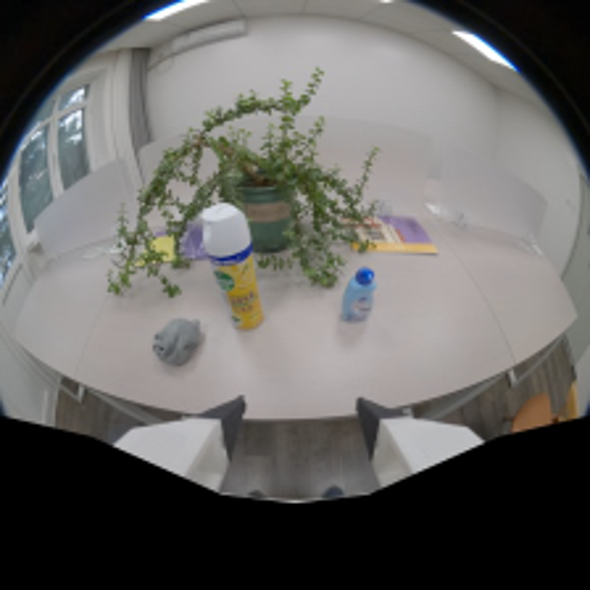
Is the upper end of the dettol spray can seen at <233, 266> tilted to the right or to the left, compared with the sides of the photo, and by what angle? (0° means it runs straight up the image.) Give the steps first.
Ends: upper <218, 204>; lower <252, 327>
Result: 15 degrees left

